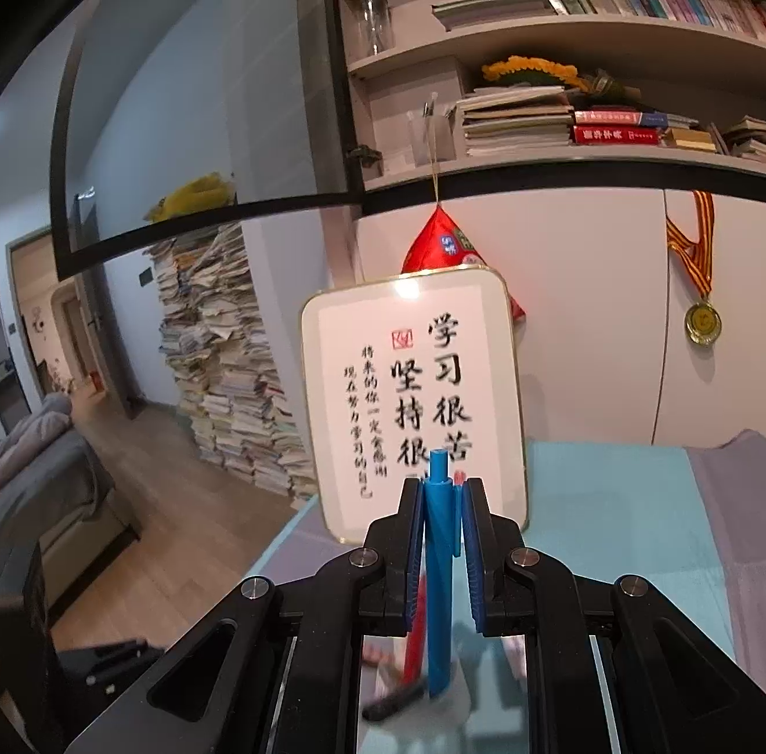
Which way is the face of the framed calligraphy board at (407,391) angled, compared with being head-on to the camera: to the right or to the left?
left
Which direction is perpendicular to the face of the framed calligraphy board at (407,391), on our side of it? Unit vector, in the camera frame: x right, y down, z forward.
(-0.28, -0.02, -0.96)
